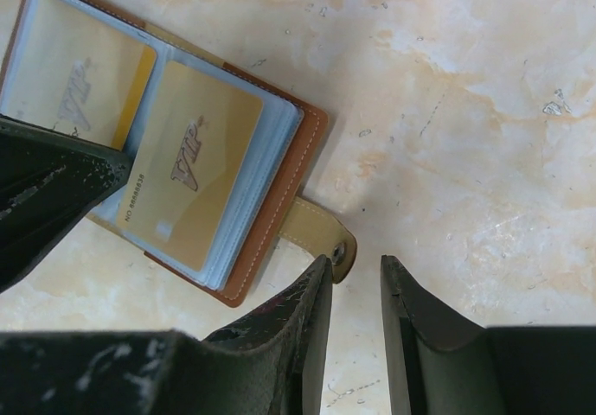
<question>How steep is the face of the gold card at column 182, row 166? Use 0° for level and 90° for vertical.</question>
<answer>7 deg</answer>
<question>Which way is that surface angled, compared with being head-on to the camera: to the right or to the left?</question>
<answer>Left</answer>
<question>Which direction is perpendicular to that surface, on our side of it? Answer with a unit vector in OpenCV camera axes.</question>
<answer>(-0.37, 0.06, -0.93)</answer>
